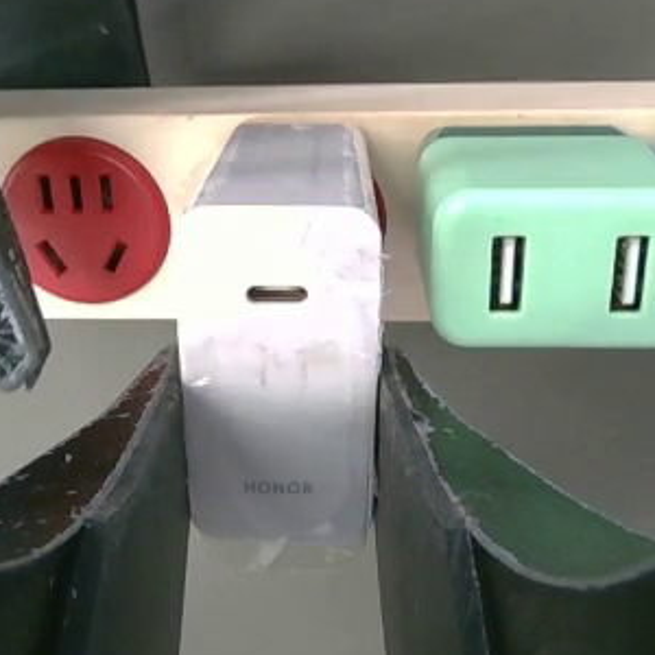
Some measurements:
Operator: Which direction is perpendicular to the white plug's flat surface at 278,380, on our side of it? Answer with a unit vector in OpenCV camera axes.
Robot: (-0.04, 0.33, -0.94)
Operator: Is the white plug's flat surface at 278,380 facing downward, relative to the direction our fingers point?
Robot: no
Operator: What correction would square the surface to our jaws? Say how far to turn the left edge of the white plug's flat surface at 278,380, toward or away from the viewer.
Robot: turn it toward the viewer by 4°
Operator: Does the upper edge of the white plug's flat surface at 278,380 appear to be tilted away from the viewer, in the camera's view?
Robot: no
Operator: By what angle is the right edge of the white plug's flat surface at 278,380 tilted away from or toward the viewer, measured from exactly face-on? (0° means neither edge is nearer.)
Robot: toward by 6°
